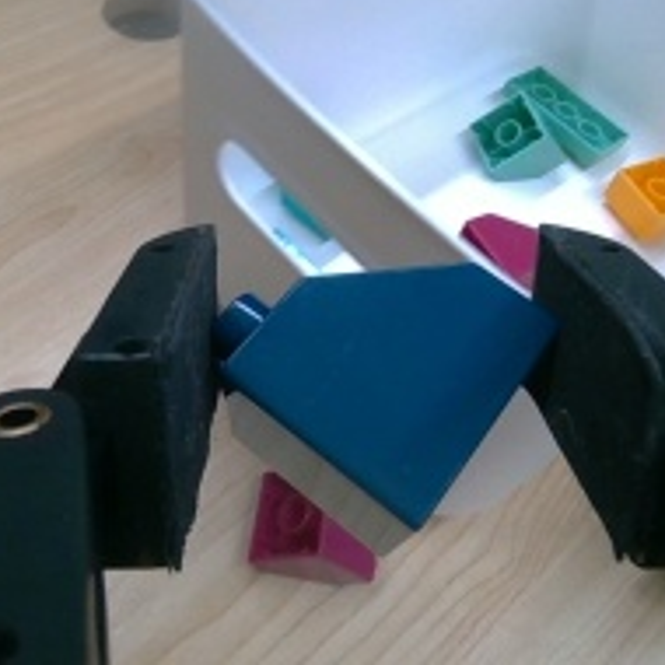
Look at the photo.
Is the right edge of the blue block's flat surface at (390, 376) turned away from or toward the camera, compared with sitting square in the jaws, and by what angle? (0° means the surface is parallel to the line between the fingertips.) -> 0 deg
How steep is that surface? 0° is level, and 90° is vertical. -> 9 deg
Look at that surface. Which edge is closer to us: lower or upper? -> lower
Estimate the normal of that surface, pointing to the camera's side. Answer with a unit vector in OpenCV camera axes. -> x=0.03, y=-0.47, z=-0.88
